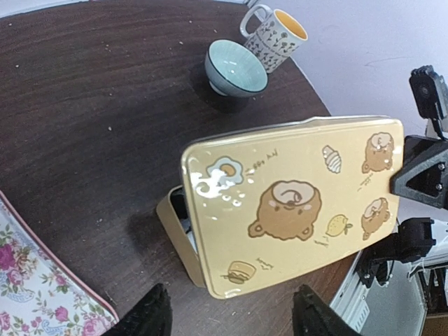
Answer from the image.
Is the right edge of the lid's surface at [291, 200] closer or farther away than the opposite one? Farther away
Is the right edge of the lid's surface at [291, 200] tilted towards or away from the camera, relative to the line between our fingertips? Away from the camera
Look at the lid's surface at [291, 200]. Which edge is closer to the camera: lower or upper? The upper edge
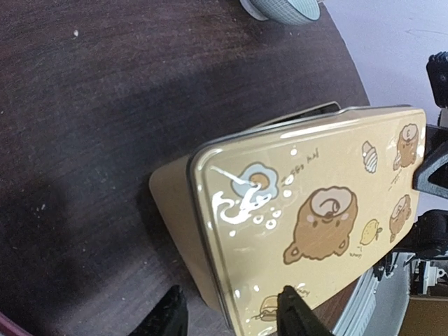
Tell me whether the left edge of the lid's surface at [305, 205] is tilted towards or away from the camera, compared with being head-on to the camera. Towards the camera
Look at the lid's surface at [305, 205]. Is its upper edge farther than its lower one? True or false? False
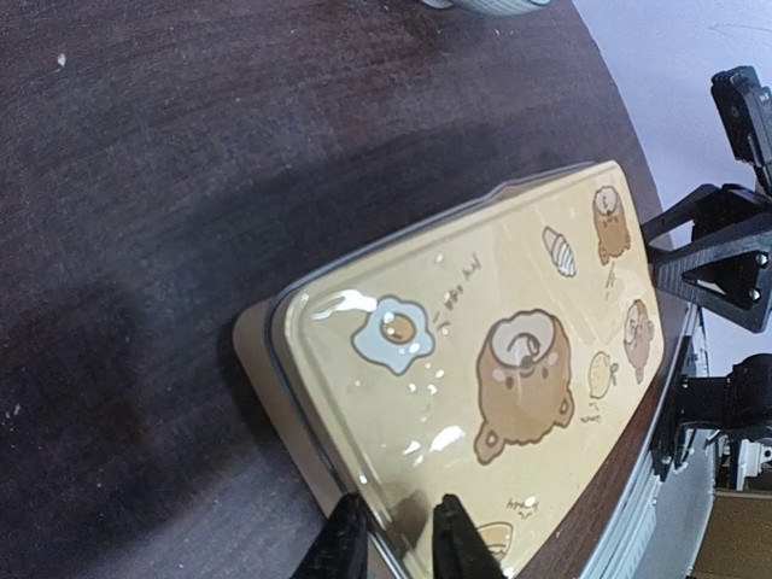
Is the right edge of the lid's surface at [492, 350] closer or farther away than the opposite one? Farther away
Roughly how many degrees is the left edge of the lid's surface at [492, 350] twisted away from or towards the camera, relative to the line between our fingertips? Towards the camera by 35 deg
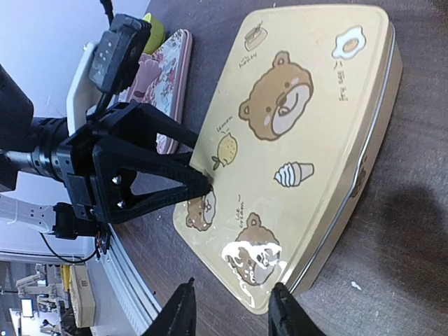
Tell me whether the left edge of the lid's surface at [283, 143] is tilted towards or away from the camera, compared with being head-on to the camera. Away from the camera
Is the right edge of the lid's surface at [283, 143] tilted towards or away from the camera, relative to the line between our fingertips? Towards the camera
